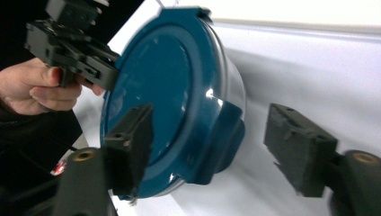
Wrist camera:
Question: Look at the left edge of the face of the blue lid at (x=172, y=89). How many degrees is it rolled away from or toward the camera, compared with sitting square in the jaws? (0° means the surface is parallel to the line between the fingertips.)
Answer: away from the camera by 44°

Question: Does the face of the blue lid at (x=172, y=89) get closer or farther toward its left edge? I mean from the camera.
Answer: farther

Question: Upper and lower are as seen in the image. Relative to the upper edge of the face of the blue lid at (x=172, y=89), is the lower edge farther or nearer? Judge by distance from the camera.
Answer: nearer

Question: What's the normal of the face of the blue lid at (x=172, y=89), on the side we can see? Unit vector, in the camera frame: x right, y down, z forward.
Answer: (-0.69, -0.22, -0.69)

